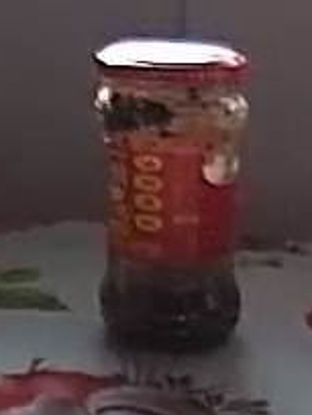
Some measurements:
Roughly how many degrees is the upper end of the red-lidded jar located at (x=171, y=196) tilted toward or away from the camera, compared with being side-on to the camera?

15° toward the camera

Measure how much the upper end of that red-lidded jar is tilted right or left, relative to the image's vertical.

1° right

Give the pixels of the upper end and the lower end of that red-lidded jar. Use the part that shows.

(x=172, y=39) and (x=167, y=353)

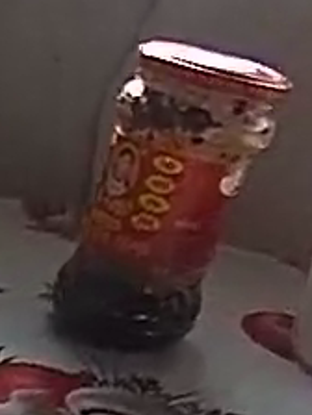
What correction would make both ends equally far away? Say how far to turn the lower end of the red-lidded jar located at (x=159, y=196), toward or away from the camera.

turn it 16° toward the camera

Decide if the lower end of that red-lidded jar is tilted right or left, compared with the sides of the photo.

left

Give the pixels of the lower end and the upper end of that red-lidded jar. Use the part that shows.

(x=115, y=348) and (x=209, y=48)

